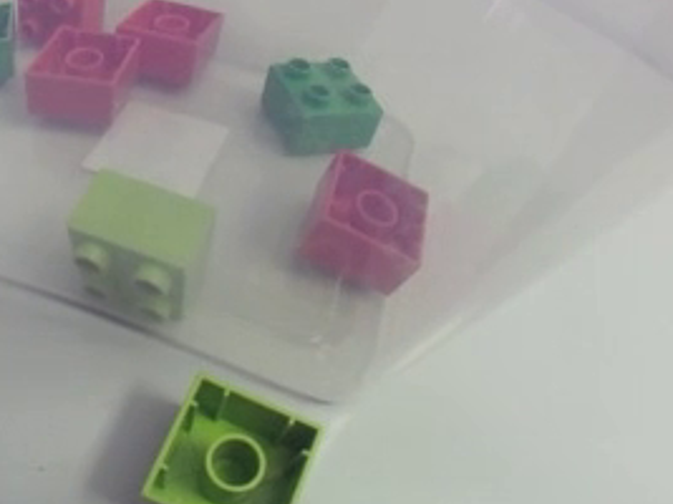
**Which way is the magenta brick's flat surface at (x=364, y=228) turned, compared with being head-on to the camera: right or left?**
Left.

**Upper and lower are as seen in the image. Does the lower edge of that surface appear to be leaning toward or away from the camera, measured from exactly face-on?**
Away.

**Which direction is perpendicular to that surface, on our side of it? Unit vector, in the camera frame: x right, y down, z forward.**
(-0.24, 0.79, -0.57)

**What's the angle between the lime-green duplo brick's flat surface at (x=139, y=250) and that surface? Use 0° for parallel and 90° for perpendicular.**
2 deg.

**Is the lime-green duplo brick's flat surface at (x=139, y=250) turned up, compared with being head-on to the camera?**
No.

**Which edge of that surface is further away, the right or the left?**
Left.

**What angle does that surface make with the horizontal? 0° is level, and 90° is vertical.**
85 deg.

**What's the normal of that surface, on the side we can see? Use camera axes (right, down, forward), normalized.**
(-0.25, 0.77, -0.59)

